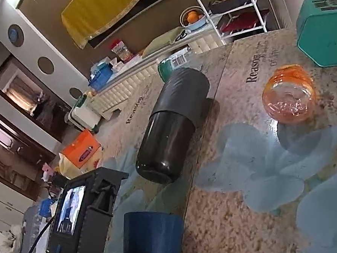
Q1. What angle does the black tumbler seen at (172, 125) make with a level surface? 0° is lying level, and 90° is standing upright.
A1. 7°

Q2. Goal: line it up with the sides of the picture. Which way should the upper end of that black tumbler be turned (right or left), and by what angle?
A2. Turn it left by 18°

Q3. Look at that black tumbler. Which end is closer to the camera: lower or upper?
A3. The lower end

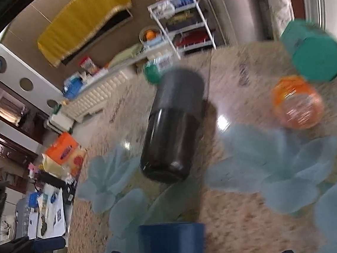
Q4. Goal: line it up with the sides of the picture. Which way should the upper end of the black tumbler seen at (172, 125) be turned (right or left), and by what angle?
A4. Turn it left by 11°

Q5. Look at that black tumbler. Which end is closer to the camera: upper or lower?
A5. The lower end

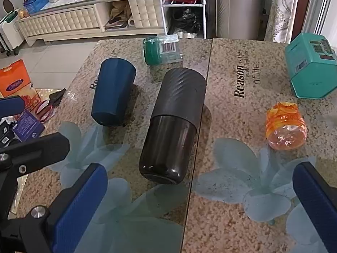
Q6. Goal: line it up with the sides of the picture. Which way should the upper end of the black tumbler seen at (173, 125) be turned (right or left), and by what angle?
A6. Turn it left by 14°

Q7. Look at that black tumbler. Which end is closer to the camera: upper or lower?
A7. The lower end

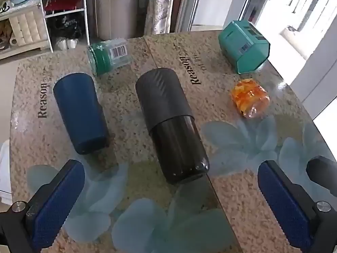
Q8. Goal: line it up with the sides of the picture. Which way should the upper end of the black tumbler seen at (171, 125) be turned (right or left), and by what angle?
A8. Turn it right by 18°

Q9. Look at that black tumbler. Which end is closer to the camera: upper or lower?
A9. The lower end

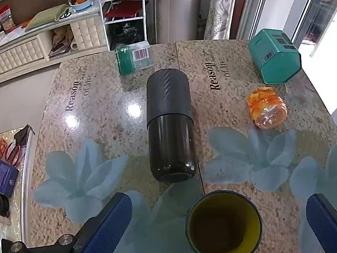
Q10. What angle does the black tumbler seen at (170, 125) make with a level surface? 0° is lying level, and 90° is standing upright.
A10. 9°

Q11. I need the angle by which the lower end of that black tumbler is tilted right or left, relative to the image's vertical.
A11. Right by 3°

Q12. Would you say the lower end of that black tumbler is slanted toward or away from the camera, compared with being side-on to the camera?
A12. Toward the camera

